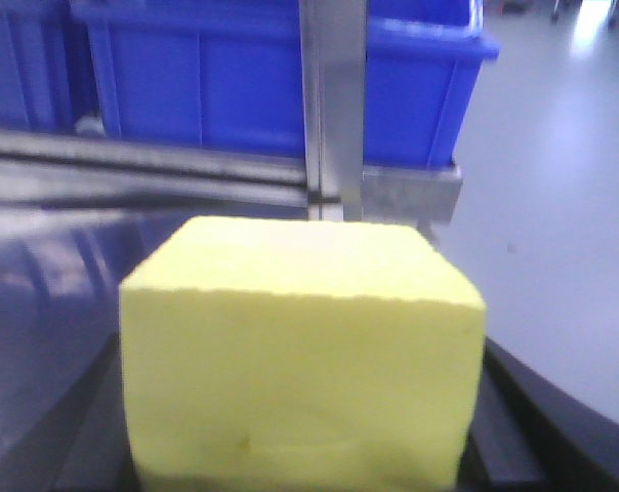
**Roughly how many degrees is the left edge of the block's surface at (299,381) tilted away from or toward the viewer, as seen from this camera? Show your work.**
Normal (right, down, forward): x=0.02, y=0.36, z=-0.93
Result: 0 deg.

